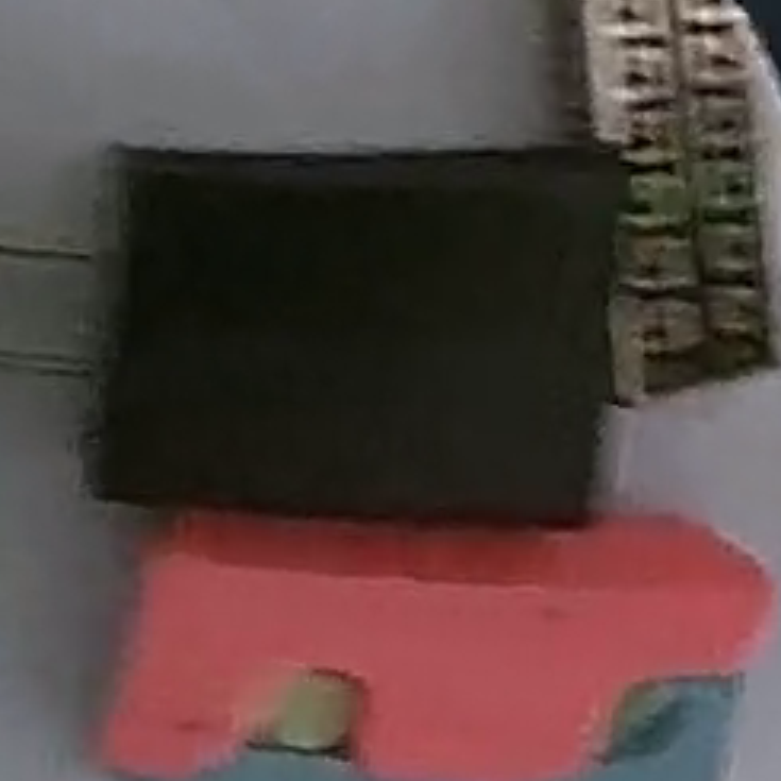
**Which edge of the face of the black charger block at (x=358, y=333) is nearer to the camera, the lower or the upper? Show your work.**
Normal (right, down, forward): [0.17, 0.20, -0.97]
Result: the upper edge

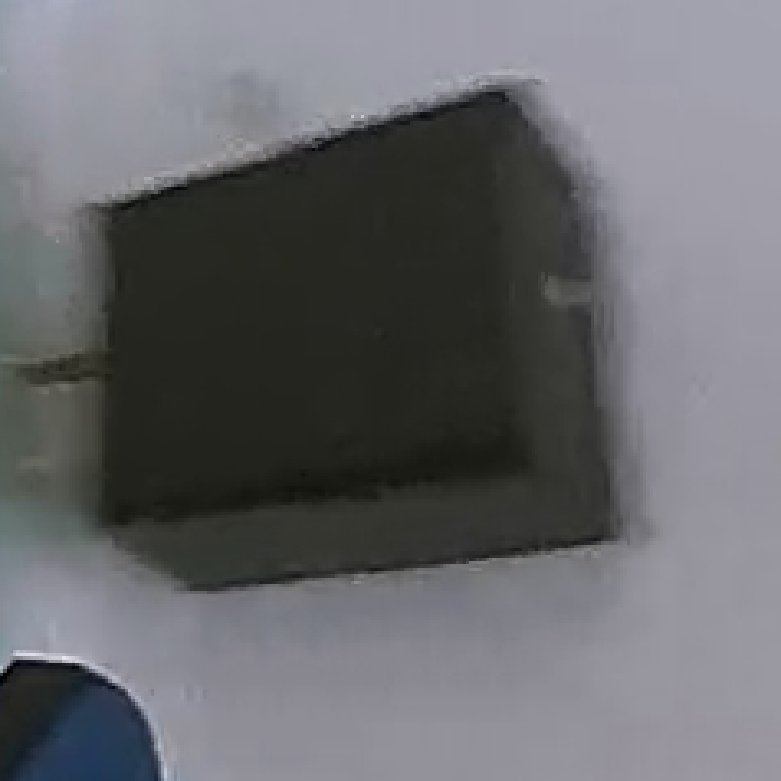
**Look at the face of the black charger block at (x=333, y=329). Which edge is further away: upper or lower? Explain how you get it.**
Normal (right, down, forward): [-0.43, -0.32, -0.84]
Result: the upper edge

